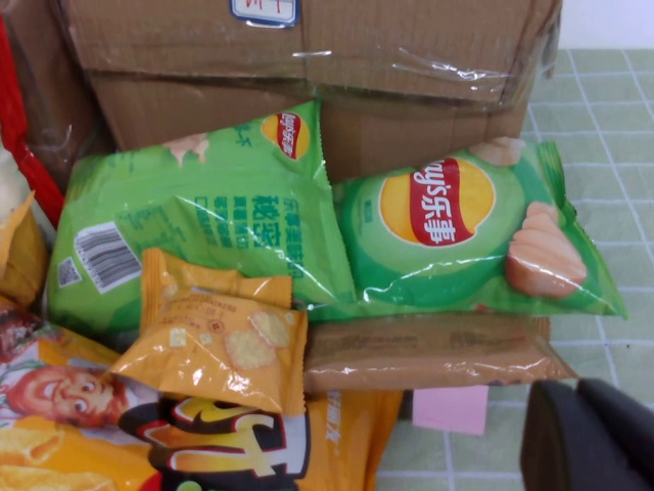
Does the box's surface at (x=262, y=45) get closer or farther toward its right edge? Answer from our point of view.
Closer
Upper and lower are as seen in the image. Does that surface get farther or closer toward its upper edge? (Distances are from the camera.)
Closer
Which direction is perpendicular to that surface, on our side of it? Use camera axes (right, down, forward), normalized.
[-0.20, 0.75, -0.64]
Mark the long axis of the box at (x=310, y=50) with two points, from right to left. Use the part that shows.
(x=552, y=62) and (x=62, y=36)
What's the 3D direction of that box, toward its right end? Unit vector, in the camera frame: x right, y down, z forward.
[0.98, 0.11, -0.16]
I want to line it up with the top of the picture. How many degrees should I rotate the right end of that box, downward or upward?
Turn it 3 degrees up
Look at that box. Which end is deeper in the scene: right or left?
Left
